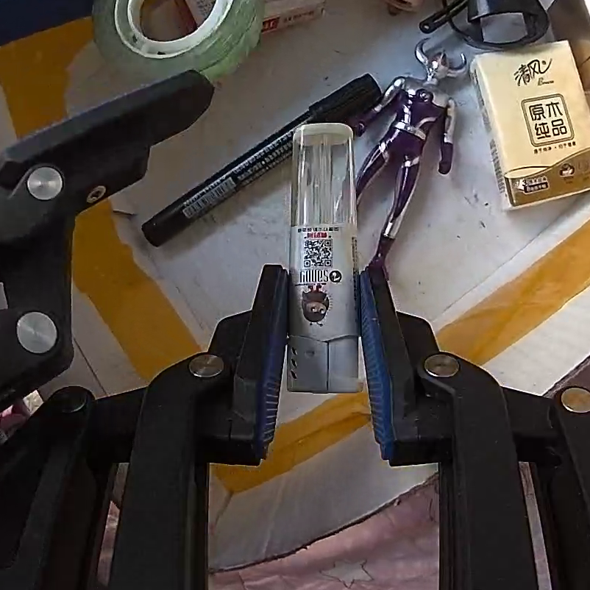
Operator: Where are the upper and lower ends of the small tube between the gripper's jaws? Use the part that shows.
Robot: (324, 123) and (323, 392)
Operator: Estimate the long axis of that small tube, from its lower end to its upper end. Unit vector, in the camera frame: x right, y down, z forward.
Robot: [0.03, -0.98, 0.22]
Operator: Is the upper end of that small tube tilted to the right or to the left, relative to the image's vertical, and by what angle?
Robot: 0°.
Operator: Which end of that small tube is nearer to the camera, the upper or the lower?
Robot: Lower.
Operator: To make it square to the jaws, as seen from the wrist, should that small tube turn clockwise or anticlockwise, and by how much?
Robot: 0°.
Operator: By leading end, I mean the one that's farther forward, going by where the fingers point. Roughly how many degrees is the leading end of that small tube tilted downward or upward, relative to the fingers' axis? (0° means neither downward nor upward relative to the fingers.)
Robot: Up by 46°.
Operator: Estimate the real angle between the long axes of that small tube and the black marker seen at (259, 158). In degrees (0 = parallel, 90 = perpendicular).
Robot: 57°.
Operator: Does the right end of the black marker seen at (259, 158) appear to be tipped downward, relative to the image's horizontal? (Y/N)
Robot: N
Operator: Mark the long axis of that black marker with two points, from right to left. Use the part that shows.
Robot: (373, 78) and (147, 240)
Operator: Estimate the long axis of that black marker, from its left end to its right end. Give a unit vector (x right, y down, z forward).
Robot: [0.81, -0.57, -0.16]
